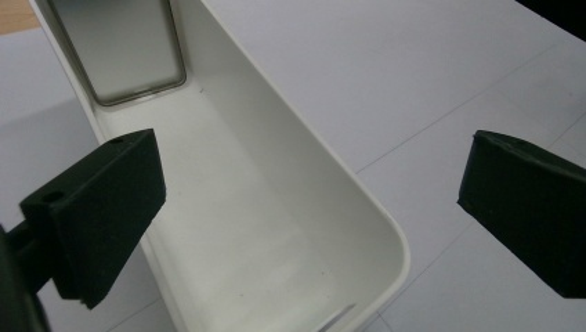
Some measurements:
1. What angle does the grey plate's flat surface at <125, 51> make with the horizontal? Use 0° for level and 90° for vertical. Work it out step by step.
Normal (right, down, forward): x=0.63, y=0.52, z=-0.58
Up: x=0.17, y=-0.53, z=-0.83
Result: 72°
